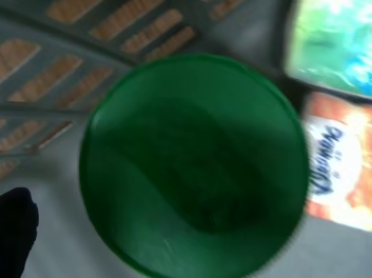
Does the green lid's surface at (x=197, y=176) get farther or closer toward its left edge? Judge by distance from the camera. farther
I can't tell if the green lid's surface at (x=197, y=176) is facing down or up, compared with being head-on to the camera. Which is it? down
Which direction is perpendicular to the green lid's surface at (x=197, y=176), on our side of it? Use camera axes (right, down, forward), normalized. x=-0.19, y=0.14, z=-0.97
